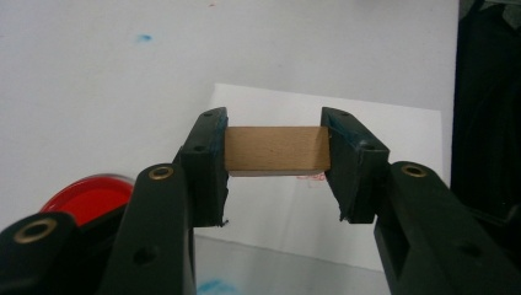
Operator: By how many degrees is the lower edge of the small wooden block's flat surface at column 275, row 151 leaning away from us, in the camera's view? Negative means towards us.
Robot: -14
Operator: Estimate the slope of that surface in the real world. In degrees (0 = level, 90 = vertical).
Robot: 9°
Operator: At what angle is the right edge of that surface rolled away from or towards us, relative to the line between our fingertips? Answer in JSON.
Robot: {"direction": "away", "degrees": 2}
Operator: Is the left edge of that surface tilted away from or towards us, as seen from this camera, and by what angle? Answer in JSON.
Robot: {"direction": "towards", "degrees": 6}
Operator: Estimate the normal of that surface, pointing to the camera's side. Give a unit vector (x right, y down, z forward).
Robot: [0.04, -0.26, -0.97]
